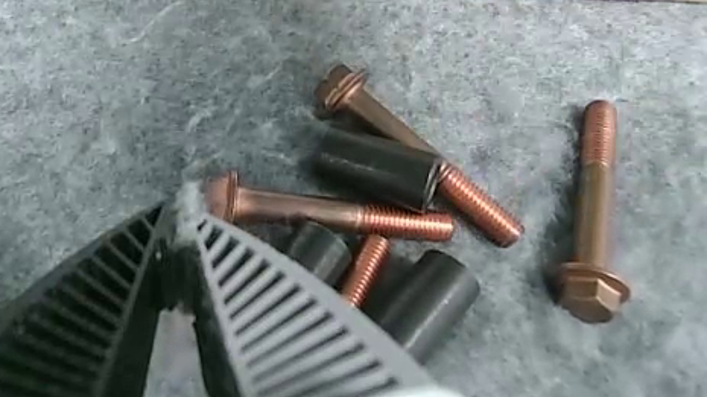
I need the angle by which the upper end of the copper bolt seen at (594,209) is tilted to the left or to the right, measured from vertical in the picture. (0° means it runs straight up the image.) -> right by 4°
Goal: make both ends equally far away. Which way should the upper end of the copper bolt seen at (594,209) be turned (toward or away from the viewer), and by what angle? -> turn it toward the viewer by 38°
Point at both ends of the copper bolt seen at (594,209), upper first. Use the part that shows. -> (600,100) and (587,321)
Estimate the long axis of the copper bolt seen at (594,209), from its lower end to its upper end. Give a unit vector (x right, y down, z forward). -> (0.26, -0.79, 0.55)
